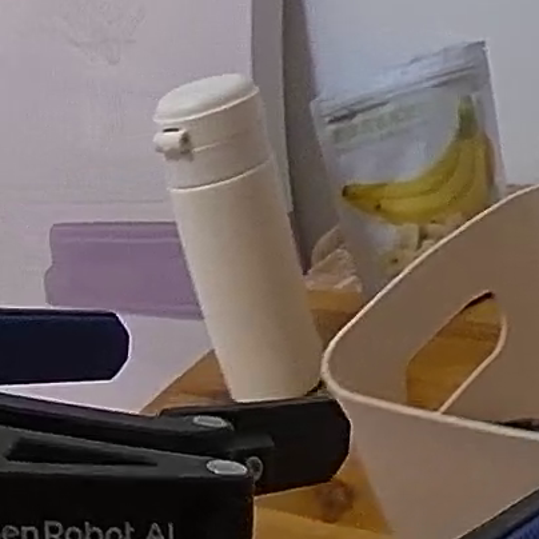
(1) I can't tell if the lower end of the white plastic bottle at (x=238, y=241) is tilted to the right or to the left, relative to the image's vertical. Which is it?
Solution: Right.
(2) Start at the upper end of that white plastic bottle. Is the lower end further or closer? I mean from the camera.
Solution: Further.
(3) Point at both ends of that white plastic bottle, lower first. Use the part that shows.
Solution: (x=281, y=401) and (x=206, y=78)
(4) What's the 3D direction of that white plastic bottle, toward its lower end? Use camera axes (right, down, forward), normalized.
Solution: (0.23, 0.90, 0.37)
